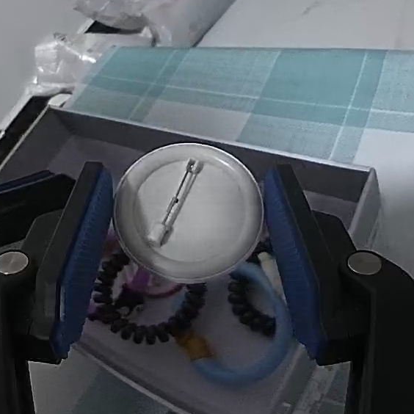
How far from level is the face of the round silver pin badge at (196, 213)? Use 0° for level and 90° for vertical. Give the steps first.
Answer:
Normal (right, down, forward): [0.04, -0.36, -0.93]
Up: [-0.40, -0.49, -0.78]
Result: 28 degrees
